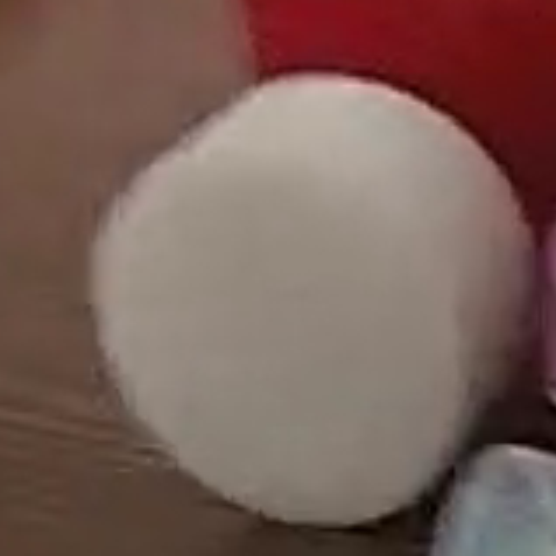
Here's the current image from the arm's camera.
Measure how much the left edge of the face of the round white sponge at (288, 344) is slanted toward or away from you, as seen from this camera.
Away from me by 33 degrees
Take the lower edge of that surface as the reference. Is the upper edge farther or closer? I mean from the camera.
Closer
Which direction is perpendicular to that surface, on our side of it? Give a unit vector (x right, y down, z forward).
[-0.51, 0.32, -0.80]
